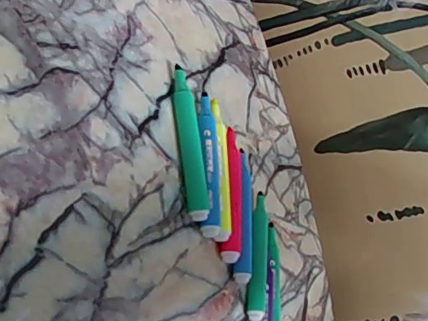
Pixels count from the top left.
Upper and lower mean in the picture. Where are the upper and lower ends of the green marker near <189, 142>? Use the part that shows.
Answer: <177, 64> and <200, 221>
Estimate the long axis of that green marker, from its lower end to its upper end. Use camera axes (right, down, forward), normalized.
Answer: (-0.13, -0.96, 0.24)
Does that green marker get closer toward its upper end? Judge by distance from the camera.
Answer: no
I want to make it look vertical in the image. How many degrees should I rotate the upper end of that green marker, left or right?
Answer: turn it 8° right
